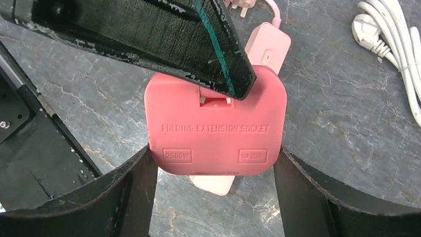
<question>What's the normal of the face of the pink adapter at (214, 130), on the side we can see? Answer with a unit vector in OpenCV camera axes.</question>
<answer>(-0.02, 0.41, -0.91)</answer>
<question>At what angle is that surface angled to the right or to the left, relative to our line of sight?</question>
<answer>0 degrees</answer>
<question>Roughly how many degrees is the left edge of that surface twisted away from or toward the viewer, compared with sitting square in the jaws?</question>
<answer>toward the viewer by 1 degree</answer>
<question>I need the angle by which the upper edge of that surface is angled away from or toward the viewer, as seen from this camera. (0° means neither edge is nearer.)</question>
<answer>toward the viewer by 27 degrees</answer>
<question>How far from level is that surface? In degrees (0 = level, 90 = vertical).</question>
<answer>34 degrees</answer>
